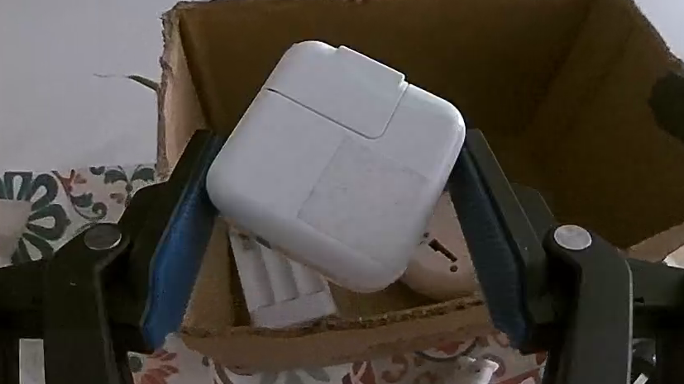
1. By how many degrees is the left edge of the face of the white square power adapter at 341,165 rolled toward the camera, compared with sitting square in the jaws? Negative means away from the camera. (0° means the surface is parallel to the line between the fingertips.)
2
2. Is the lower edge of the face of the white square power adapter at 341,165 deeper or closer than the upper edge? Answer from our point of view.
Closer
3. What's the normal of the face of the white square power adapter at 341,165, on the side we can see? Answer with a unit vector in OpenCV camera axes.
[0.06, -0.18, -0.98]
